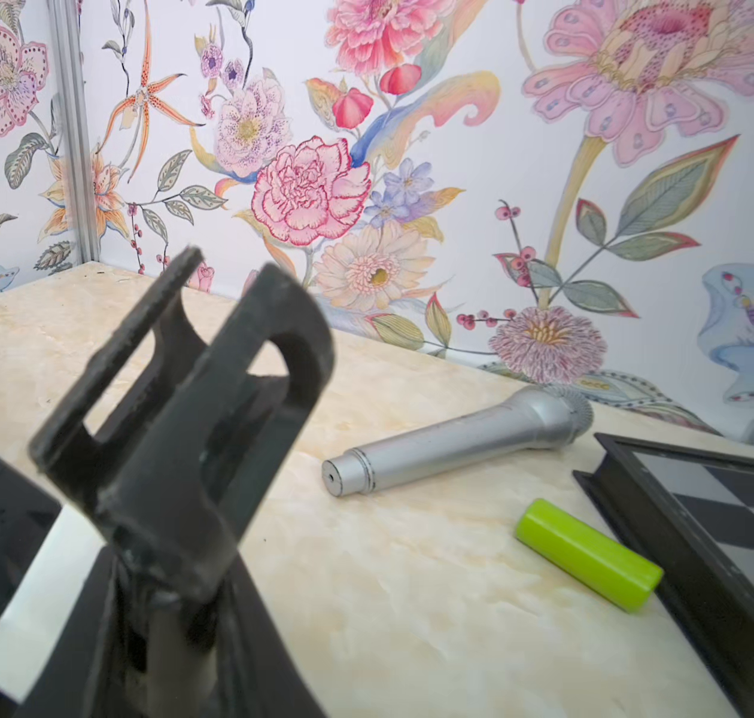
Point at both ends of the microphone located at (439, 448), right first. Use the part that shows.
(589, 402) and (324, 483)
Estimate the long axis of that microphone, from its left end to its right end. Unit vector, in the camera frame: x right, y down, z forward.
[0.77, -0.20, 0.61]
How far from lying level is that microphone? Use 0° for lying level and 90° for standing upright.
4 degrees
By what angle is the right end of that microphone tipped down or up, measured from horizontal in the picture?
up by 17 degrees
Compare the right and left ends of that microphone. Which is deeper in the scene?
the right end
